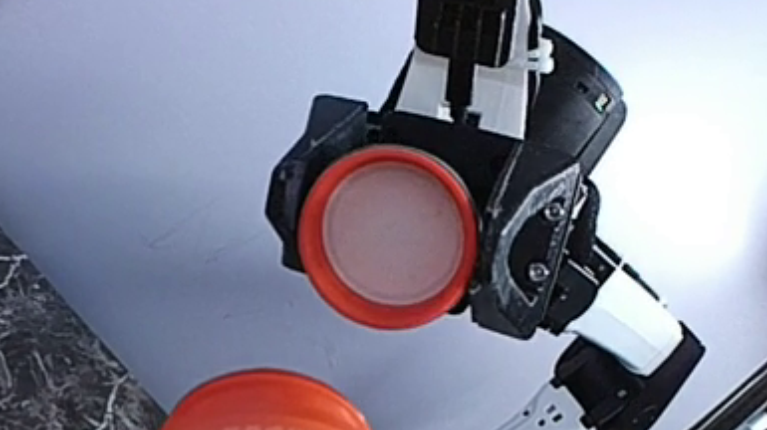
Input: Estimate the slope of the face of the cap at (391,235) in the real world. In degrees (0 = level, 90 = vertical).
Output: 80°
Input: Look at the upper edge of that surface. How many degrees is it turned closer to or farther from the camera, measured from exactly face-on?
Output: Closer by 7°
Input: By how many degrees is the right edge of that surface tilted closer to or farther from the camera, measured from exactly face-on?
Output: Closer by 4°
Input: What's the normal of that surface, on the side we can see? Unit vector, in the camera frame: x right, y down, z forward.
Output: x=-0.08, y=0.10, z=-0.99
